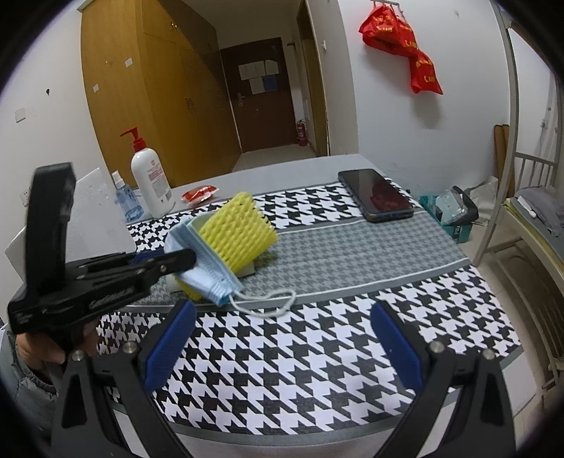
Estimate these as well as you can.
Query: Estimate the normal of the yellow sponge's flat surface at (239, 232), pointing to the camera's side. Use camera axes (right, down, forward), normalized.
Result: x=0.43, y=0.02, z=-0.90
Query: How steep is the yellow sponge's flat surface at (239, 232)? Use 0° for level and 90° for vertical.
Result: 64 deg
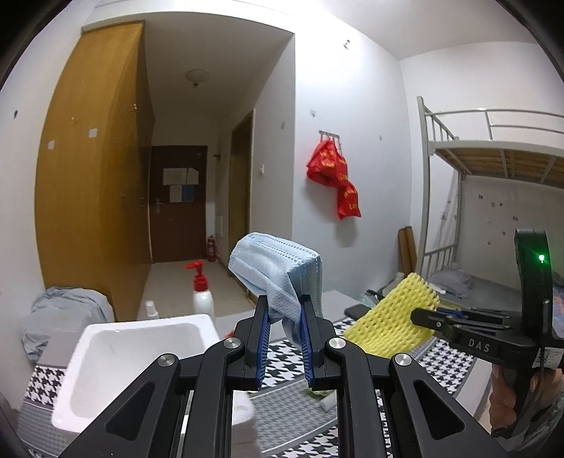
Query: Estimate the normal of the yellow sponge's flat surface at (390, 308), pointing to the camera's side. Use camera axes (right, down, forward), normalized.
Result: x=-0.58, y=-0.65, z=-0.49
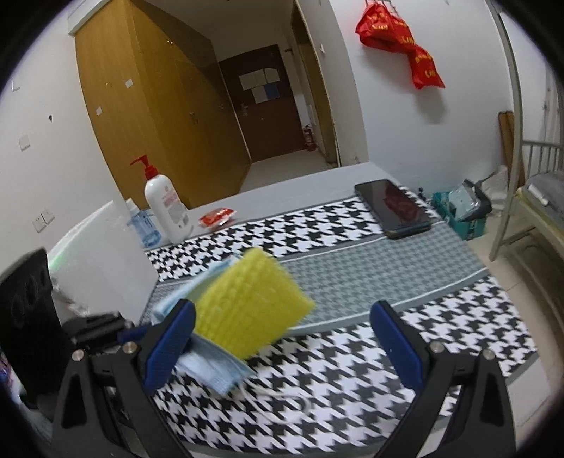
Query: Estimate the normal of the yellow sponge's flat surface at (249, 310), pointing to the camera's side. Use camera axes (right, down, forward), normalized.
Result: x=0.26, y=0.14, z=-0.96
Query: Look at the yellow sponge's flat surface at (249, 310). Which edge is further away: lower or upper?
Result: lower
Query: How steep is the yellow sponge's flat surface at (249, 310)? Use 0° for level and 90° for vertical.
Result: 71 deg
